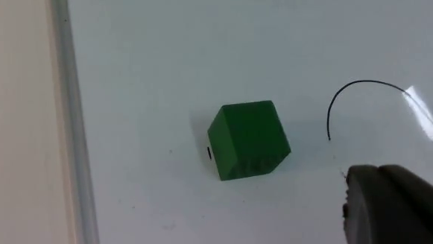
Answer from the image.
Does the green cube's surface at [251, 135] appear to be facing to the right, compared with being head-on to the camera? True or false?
True.
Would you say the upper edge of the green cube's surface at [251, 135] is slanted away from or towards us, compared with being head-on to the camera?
Away.
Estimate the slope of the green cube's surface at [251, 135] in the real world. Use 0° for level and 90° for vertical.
4 degrees.
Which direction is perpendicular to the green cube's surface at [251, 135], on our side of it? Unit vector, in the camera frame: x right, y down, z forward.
[0.23, -0.45, -0.86]
